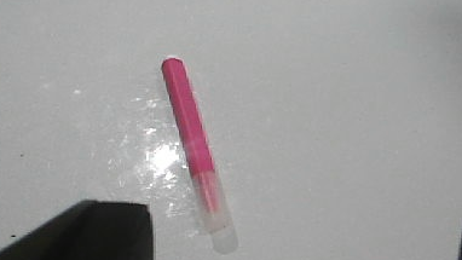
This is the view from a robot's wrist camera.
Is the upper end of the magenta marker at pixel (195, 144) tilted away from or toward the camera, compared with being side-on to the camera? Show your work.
Ends: upper (169, 58); lower (220, 231)
Axis, lower to upper (right, down, forward): x=-0.28, y=-0.85, z=0.44
Result: Away

